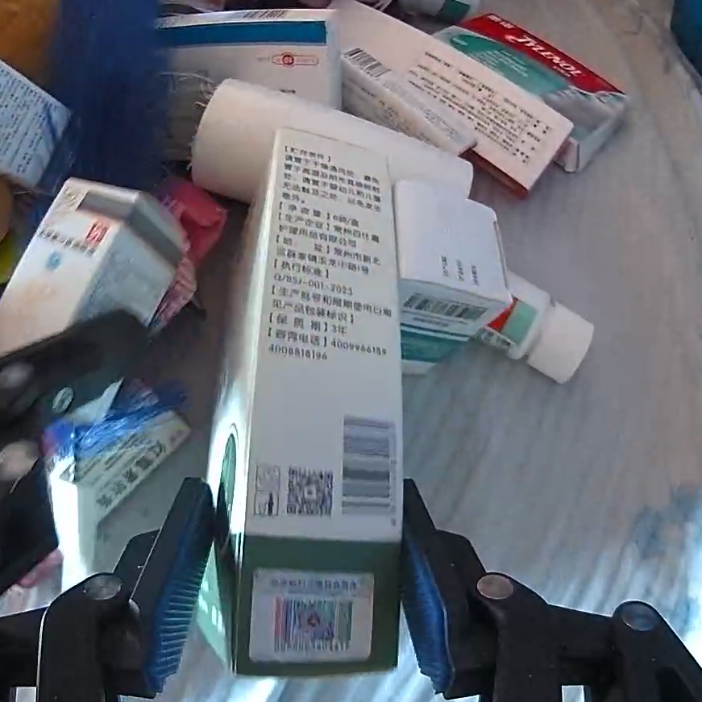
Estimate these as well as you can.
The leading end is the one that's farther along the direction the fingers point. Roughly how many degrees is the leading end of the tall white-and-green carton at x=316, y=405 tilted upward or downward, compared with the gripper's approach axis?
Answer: 51 degrees upward
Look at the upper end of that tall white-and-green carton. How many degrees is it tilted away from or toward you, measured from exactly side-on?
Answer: 26 degrees away from me
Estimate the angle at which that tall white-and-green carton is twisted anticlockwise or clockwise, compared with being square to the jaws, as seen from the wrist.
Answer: 4 degrees clockwise
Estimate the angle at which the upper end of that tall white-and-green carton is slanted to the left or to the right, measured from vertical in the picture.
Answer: 2 degrees to the right
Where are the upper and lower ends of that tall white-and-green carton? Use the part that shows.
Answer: x=325, y=129 and x=302, y=679
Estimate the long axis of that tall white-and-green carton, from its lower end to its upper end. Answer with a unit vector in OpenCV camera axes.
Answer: [0.01, -0.90, 0.43]
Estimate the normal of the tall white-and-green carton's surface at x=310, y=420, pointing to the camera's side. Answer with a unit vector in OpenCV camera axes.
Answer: [0.33, -0.39, -0.86]
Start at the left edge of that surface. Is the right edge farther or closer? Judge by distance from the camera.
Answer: farther
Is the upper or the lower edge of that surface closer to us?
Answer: the lower edge
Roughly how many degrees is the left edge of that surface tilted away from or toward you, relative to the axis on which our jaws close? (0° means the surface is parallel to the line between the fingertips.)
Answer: 14 degrees toward me
